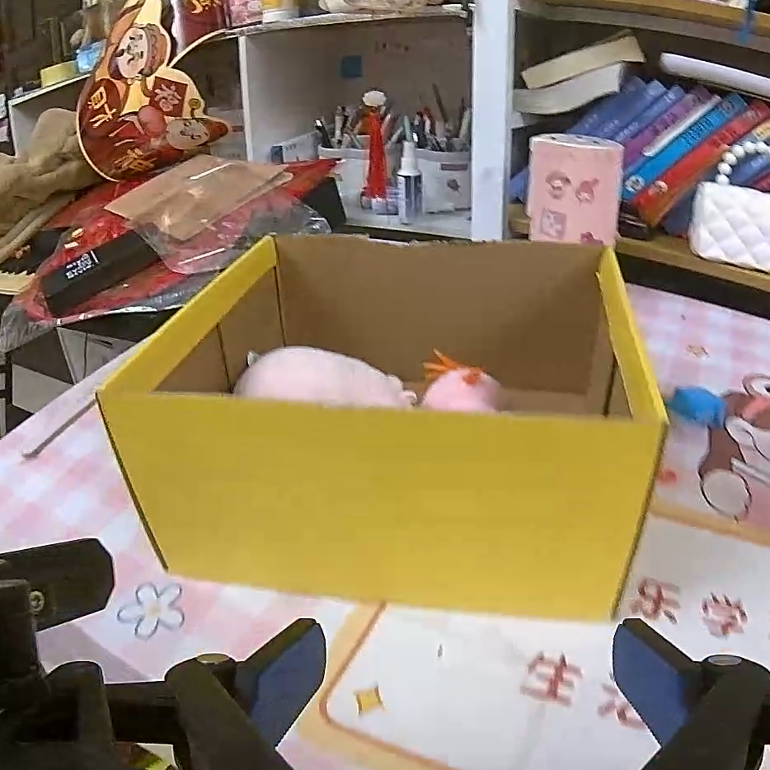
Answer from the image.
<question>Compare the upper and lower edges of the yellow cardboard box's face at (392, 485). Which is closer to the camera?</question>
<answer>upper</answer>
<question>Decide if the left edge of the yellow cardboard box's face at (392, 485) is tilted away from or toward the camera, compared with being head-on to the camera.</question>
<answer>away</answer>
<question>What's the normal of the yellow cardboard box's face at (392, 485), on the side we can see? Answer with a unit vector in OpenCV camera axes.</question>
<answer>[-0.21, 0.52, -0.83]</answer>
